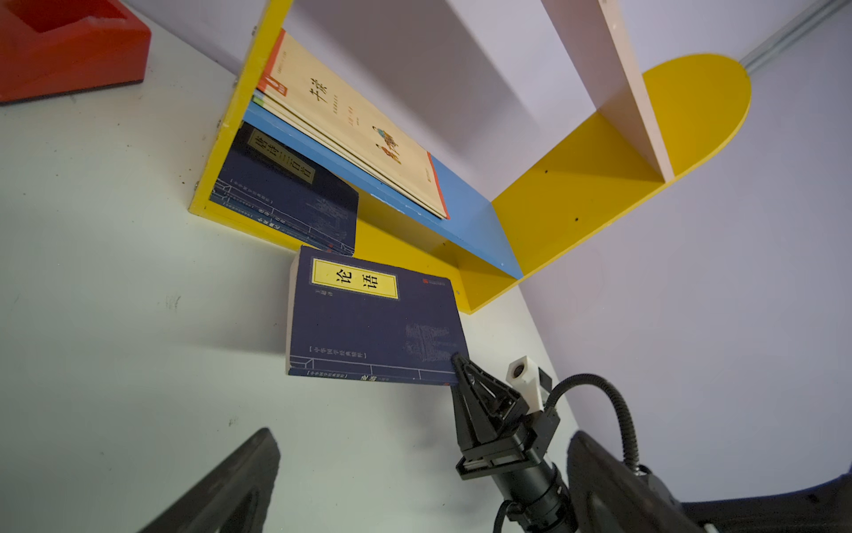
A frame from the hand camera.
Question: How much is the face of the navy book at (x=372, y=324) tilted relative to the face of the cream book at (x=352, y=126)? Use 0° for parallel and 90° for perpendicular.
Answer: 12 deg.

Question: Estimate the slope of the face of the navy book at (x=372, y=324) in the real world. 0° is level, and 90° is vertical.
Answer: 12 deg.

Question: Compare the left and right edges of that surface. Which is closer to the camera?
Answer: Left.

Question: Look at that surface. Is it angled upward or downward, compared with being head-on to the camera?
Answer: Up.

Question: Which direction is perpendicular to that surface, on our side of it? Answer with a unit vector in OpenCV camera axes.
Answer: (0.54, -0.54, -0.65)

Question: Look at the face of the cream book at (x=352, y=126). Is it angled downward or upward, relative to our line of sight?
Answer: Up.

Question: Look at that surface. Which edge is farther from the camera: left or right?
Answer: Right.

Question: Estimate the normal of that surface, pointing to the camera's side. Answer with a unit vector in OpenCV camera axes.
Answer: (0.69, -0.53, -0.50)

